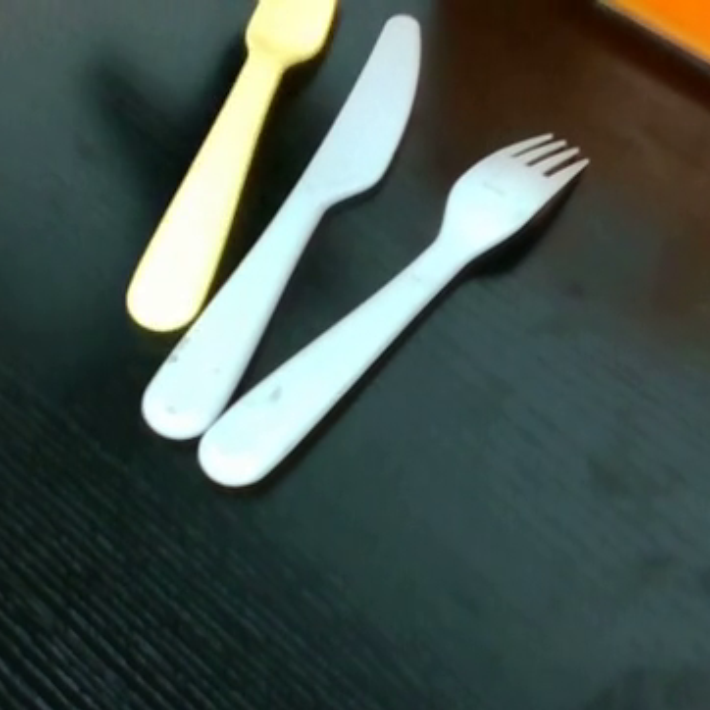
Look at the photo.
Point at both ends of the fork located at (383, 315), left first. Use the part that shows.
(213, 480) and (567, 138)
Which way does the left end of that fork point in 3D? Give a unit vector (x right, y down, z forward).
(-0.66, 0.64, -0.40)
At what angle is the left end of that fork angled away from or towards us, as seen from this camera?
Towards by 27 degrees
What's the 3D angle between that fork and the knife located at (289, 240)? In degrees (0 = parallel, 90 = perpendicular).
14 degrees
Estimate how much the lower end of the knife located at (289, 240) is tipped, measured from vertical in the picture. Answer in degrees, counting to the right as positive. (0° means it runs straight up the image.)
-34
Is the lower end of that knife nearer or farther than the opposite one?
Nearer
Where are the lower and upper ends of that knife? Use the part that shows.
(160, 434) and (428, 29)
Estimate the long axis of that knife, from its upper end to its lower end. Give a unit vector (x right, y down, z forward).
(-0.45, 0.74, -0.49)
